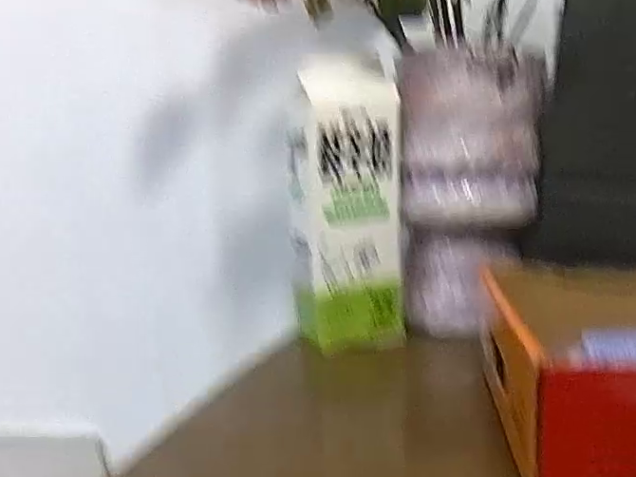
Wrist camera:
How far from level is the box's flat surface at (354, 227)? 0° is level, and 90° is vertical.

89°

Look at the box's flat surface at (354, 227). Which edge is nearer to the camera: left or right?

left

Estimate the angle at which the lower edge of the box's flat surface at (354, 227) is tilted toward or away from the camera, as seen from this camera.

4° away

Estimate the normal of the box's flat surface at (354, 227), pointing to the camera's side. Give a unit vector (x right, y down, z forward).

(0.26, 0.08, -0.96)

